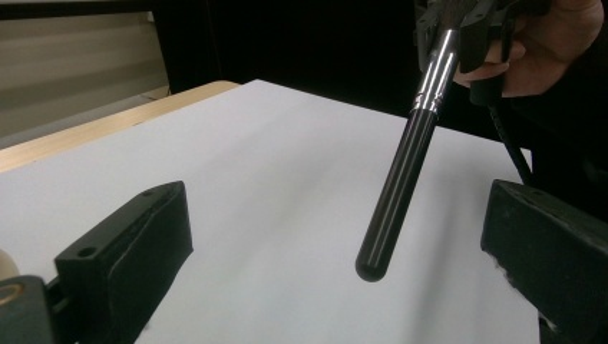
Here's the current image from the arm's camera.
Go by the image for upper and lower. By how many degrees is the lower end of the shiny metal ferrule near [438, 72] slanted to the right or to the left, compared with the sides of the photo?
20 degrees left
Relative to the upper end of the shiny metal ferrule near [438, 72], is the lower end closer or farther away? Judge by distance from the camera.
closer
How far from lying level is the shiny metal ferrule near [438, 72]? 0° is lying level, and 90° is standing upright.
41 degrees
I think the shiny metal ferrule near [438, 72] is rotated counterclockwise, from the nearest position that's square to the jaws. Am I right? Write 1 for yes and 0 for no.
0
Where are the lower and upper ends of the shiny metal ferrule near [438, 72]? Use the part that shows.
[424, 111] and [453, 30]
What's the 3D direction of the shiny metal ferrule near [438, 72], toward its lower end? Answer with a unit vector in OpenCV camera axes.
x=-0.39, y=0.90, z=-0.20
